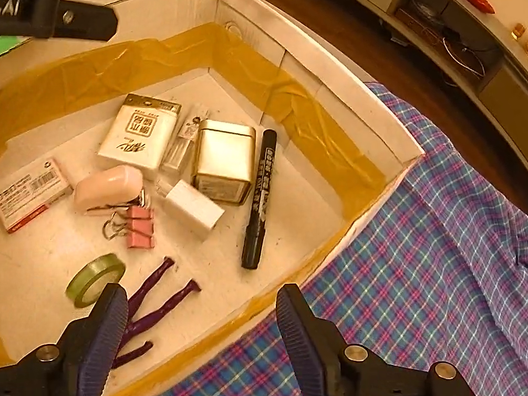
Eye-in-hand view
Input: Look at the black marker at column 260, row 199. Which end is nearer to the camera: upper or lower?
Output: the lower end
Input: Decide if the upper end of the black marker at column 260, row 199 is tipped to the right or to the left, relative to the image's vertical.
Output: to the right
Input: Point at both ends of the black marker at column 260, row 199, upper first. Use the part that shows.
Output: column 270, row 129 and column 248, row 269
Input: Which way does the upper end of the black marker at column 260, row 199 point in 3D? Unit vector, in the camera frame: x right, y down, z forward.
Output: x=0.13, y=-0.87, z=0.48
